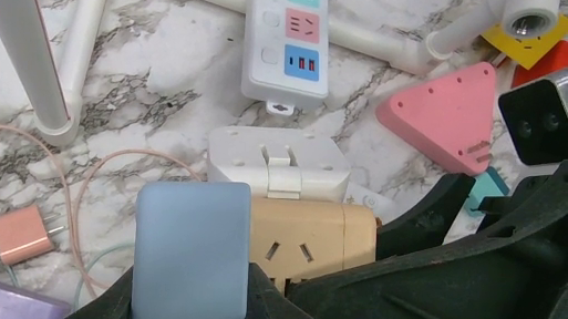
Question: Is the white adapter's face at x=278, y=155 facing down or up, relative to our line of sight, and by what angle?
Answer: Up by 63°.

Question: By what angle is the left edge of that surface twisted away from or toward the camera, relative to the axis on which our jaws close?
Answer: Toward the camera by 5°.

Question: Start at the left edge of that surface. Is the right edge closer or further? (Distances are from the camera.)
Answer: Further.

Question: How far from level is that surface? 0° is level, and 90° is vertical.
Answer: 47°.

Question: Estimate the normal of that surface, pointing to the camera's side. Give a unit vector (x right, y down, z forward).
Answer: x=0.15, y=-0.88, z=-0.45

